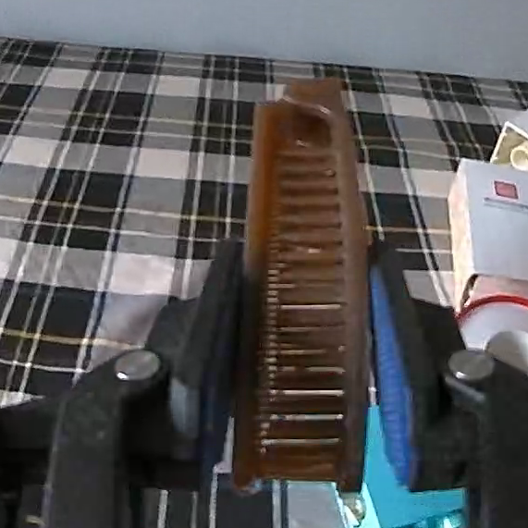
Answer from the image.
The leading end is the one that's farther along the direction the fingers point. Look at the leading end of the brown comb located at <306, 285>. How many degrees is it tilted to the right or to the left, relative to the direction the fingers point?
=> 1° right
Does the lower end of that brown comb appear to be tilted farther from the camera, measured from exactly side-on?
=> No
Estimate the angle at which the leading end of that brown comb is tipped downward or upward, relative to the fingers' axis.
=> 32° up
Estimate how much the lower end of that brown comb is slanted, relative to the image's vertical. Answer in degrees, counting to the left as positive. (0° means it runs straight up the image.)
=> 0
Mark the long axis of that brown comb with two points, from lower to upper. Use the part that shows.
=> <305, 489> and <307, 78>
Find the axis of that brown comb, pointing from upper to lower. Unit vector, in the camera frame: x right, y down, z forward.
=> (-0.05, 0.89, -0.46)
